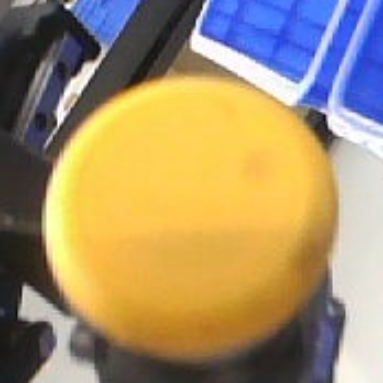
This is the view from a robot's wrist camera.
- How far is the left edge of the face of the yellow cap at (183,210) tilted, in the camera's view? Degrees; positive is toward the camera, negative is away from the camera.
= -7
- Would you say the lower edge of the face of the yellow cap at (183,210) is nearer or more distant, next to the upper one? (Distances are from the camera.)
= Nearer.
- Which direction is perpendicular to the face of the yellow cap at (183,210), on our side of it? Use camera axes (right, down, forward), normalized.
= [-0.11, -0.46, -0.88]
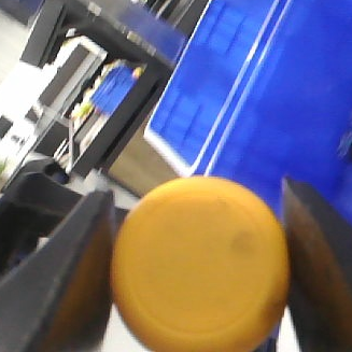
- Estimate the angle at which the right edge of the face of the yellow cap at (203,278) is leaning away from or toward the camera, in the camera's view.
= Away by 2 degrees.
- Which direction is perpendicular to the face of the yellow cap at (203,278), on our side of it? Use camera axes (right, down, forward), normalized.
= [-0.01, -0.35, -0.94]
